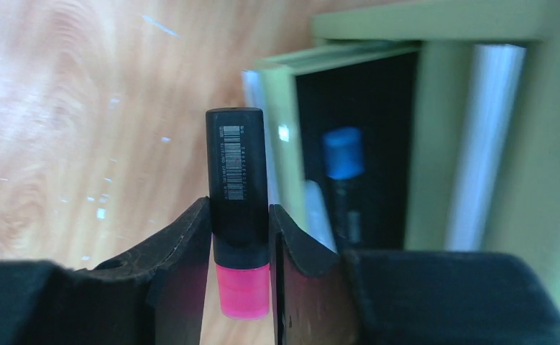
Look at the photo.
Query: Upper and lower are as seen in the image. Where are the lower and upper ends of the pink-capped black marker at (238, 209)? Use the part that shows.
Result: (241, 319) and (235, 107)
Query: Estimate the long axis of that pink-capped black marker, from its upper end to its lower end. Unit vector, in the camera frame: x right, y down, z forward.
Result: x=0.00, y=0.98, z=0.22
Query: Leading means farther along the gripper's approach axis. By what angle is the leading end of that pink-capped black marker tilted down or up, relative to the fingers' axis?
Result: 52 deg up
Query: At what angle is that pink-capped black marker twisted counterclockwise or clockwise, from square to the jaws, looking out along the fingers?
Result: 0 deg
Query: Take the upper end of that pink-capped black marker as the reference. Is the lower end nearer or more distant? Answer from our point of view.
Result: more distant
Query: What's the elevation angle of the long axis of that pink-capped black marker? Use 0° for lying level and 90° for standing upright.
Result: 10 deg
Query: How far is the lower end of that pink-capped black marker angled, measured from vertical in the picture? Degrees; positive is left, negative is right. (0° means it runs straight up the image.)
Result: -2
